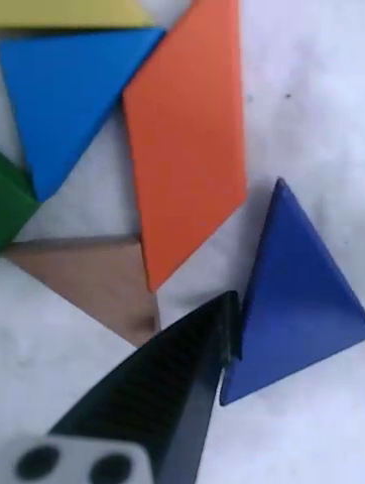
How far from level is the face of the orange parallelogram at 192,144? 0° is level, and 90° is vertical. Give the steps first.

Normal (right, down, forward): x=-0.18, y=0.39, z=-0.90
Up: x=-0.18, y=0.36, z=-0.92
Result: 2°

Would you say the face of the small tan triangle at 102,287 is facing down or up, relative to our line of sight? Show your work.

Normal (right, down, forward): x=-0.09, y=0.35, z=-0.93
Result: down

